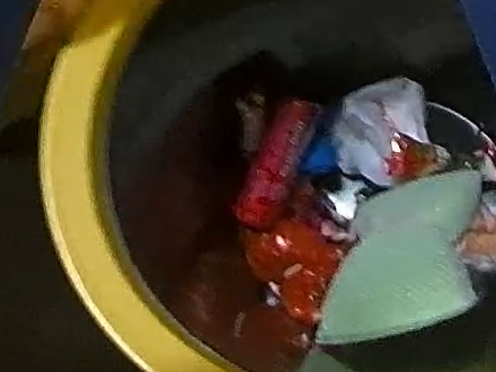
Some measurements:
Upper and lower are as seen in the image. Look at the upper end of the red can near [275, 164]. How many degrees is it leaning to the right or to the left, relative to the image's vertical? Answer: 21 degrees right
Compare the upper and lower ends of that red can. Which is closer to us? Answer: upper
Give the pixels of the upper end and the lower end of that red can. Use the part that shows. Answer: [300, 100] and [250, 228]
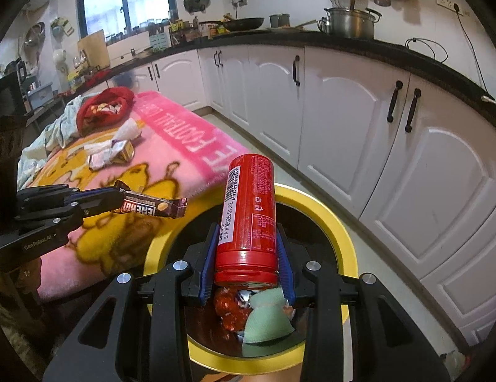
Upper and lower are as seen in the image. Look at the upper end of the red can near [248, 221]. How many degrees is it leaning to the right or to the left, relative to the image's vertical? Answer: 3 degrees right
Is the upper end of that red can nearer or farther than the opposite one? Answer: farther
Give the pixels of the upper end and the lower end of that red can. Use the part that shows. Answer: [252, 153] and [244, 288]
